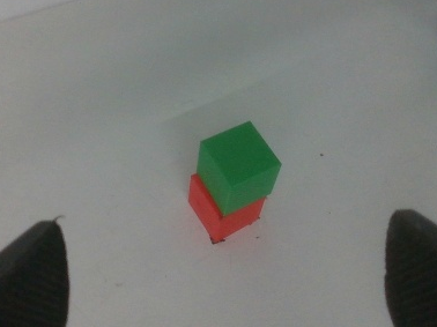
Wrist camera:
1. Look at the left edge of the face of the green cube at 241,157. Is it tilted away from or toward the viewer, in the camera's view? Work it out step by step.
Normal (right, down, forward): [0.11, -0.51, -0.86]
Result: Toward.
